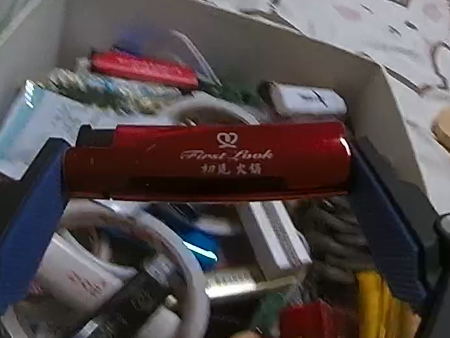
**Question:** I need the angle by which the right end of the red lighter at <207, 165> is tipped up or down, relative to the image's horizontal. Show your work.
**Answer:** Ends: right <351, 158>; left <64, 161>
Result: up by 1 degree

